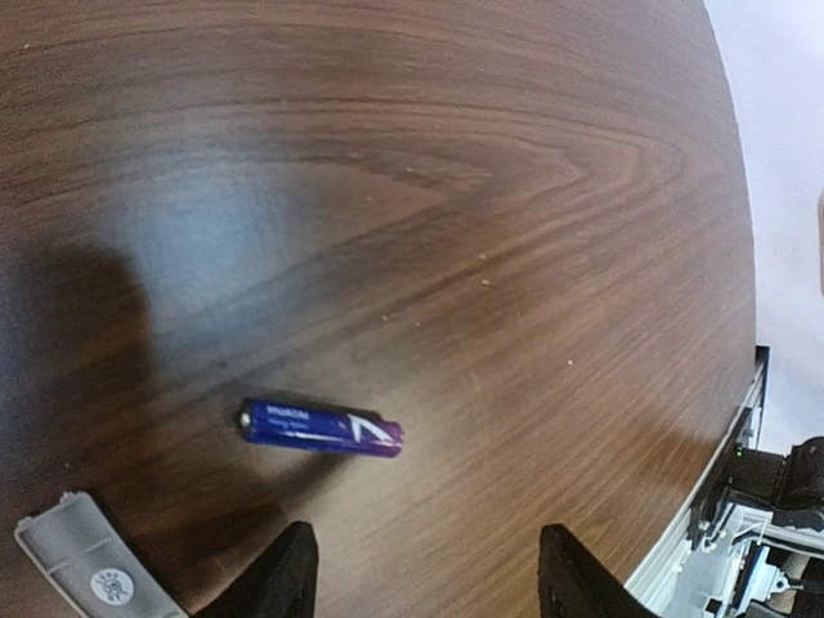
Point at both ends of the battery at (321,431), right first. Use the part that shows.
(402,441) and (239,418)
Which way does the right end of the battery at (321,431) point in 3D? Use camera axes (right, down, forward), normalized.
(0.80, 0.26, 0.54)
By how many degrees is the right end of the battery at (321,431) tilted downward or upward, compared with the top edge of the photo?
down by 8 degrees
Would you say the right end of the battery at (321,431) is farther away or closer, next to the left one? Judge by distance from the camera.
farther away
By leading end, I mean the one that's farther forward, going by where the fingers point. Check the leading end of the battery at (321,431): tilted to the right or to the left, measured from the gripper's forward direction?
right
